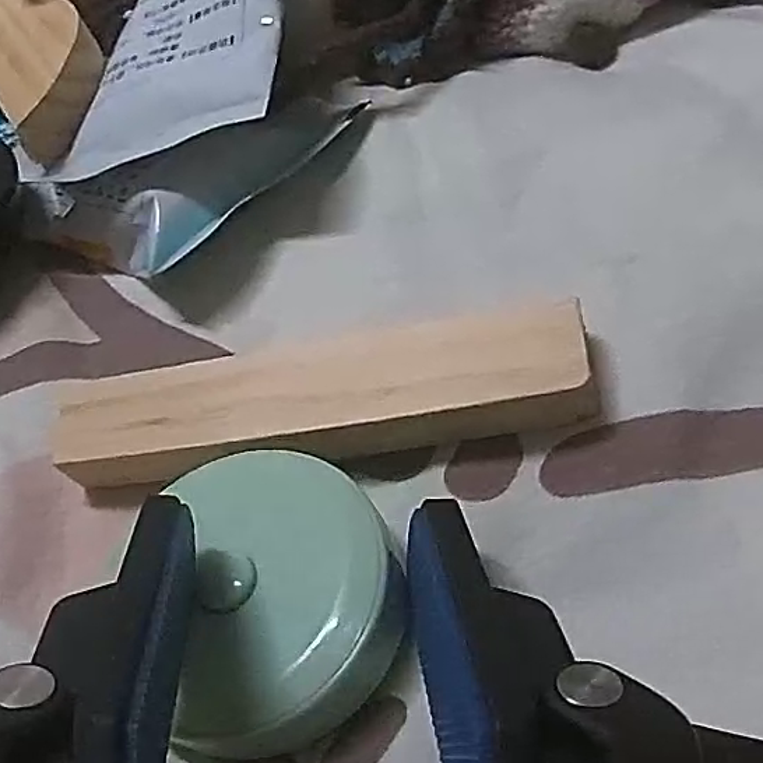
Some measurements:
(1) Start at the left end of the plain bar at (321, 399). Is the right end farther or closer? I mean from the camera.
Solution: closer
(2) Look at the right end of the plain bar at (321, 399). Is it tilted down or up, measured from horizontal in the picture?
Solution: up
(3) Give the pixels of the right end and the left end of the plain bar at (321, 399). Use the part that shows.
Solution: (590, 354) and (50, 438)
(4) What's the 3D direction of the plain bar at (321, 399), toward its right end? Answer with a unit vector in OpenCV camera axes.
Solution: x=0.96, y=-0.16, z=-0.23
